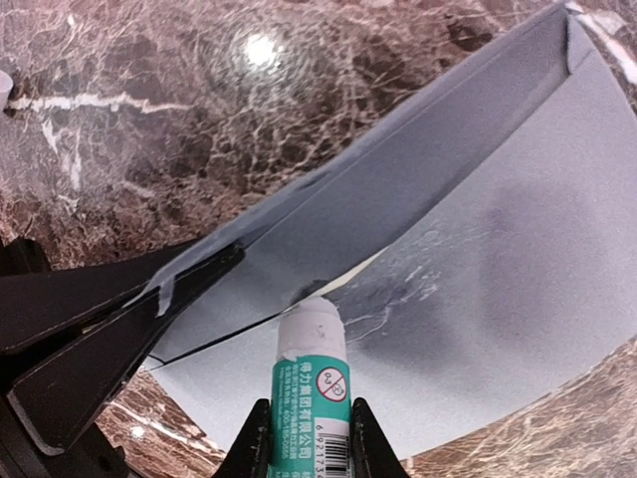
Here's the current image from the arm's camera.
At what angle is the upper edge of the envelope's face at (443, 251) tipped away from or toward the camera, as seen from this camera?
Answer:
Toward by 18°
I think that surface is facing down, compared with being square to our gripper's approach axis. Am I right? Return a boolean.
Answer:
False
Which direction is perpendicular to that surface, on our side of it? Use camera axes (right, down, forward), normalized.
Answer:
[-0.21, 0.28, -0.94]
